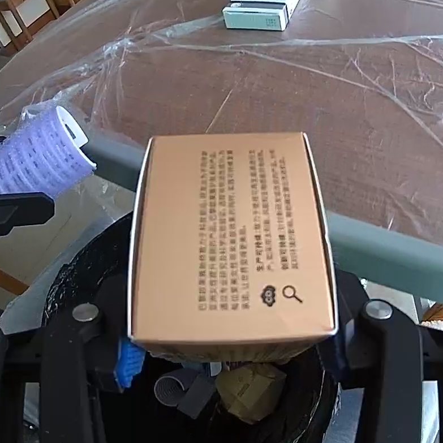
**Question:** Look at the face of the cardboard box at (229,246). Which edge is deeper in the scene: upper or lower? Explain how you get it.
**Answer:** Normal (right, down, forward): x=-0.05, y=-0.43, z=-0.90
Result: upper

